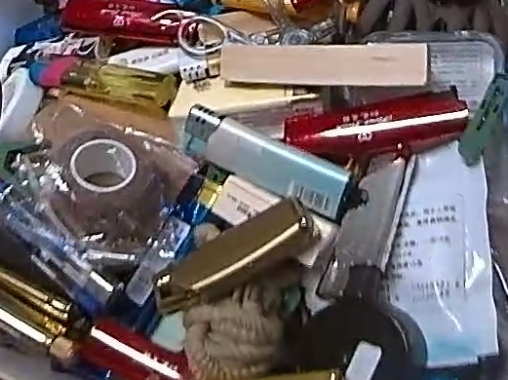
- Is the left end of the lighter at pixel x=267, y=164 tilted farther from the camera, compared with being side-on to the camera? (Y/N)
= Y
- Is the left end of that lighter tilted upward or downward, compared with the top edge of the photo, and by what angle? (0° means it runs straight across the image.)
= upward by 25 deg
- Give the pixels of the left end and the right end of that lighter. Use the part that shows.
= x=182, y=122 and x=352, y=203
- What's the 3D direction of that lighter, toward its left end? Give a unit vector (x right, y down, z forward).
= (-0.83, -0.44, 0.34)
